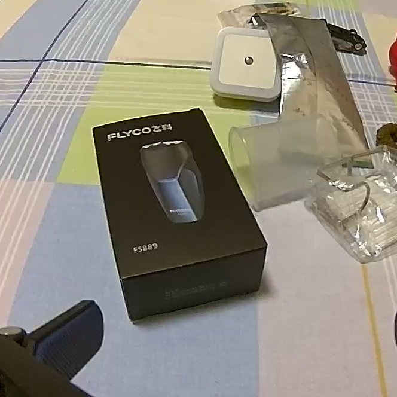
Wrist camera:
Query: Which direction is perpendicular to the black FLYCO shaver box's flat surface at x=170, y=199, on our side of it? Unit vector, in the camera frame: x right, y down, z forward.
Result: x=0.01, y=-0.67, z=-0.74
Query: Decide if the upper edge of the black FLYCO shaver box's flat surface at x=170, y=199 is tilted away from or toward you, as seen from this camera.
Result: away
